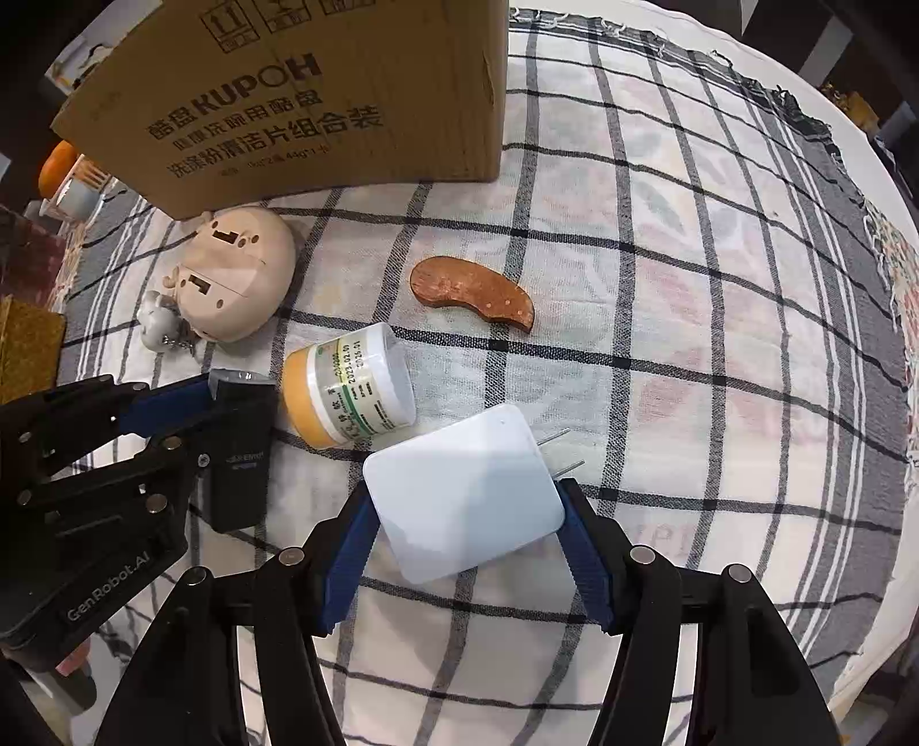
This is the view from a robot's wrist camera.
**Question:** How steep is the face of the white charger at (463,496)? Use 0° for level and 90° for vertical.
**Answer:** 10°.

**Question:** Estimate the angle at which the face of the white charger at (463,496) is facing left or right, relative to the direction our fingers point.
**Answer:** Left by 2°.

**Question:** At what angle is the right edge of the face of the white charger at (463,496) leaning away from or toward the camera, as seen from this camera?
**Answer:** Toward by 2°.

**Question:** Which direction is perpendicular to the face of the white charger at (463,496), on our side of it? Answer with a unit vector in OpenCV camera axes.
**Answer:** x=-0.05, y=-0.33, z=-0.94

